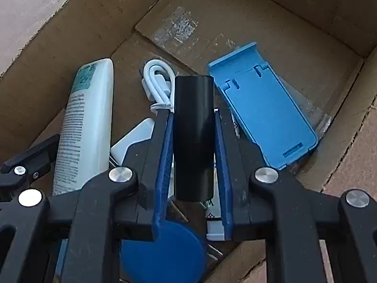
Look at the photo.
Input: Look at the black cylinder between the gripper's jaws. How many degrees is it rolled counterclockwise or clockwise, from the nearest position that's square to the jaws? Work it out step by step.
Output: Ends: upper 192,75; lower 194,202
Axis, lower to upper (right, down, forward): (-0.02, -0.99, -0.12)
Fingers: (0.01, -0.56, 0.83)
Result: 1° counterclockwise
